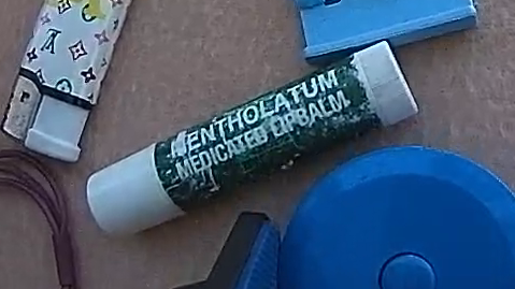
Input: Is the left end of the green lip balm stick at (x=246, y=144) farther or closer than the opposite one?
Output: Farther.
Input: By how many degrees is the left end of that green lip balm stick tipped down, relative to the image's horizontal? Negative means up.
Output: 24
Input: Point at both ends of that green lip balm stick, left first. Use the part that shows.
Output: (x=92, y=213) and (x=402, y=73)
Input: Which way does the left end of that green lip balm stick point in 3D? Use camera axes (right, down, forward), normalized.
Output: x=-0.88, y=0.40, z=0.26
